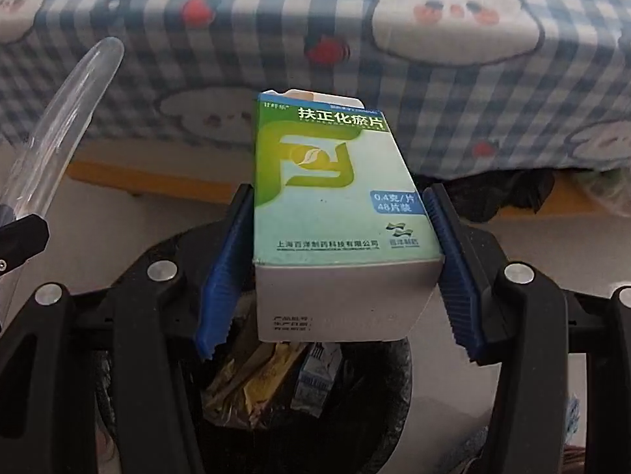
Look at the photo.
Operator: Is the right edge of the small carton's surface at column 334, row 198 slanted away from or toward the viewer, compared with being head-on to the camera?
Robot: away from the viewer
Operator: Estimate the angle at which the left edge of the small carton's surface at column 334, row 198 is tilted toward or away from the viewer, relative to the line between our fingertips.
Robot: 8 degrees toward the viewer
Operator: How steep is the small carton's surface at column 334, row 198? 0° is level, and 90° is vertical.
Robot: 22 degrees
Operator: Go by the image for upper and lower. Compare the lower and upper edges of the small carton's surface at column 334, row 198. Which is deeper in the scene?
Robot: the upper edge
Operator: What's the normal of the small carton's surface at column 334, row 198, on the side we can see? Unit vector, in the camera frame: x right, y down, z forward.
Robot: (0.09, -0.61, -0.79)
